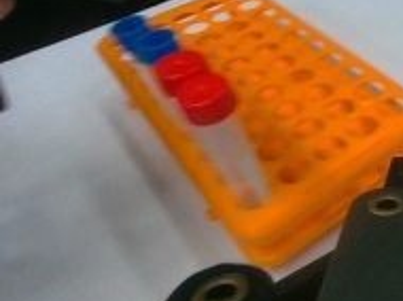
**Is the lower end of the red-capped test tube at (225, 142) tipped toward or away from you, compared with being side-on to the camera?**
Away from me

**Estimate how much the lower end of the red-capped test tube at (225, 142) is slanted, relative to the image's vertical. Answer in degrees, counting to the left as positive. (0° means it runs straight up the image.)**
-28

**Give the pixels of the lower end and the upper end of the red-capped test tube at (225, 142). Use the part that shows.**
(260, 205) and (190, 77)

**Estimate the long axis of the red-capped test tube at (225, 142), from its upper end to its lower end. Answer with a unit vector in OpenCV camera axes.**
x=0.35, y=0.62, z=0.71

